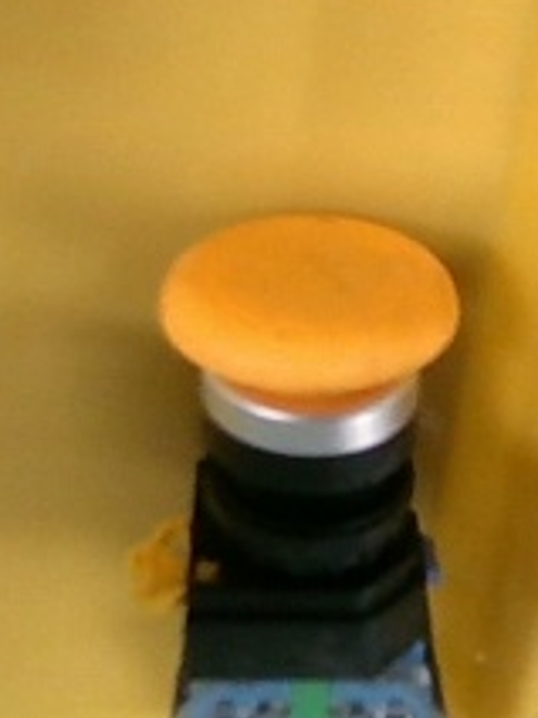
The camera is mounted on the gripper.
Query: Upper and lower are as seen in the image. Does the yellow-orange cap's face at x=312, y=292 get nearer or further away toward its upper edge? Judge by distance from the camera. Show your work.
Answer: Normal (right, down, forward): x=0.01, y=-0.73, z=-0.68
Result: Further away
